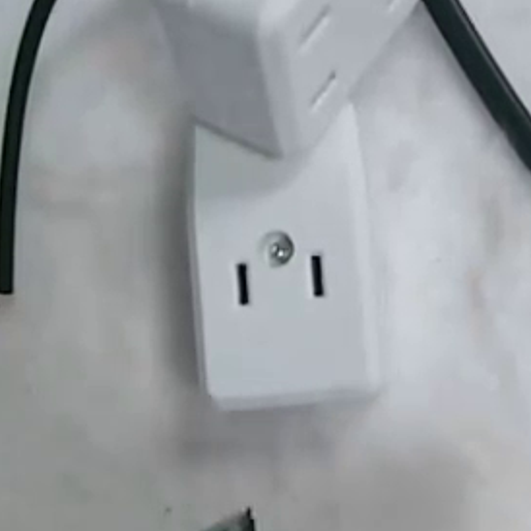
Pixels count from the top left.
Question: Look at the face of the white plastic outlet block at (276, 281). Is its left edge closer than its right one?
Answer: No.

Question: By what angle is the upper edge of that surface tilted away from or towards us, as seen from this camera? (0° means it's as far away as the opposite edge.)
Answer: Away from us by 5 deg.

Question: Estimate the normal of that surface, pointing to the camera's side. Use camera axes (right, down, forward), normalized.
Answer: [-0.25, -0.11, -0.96]

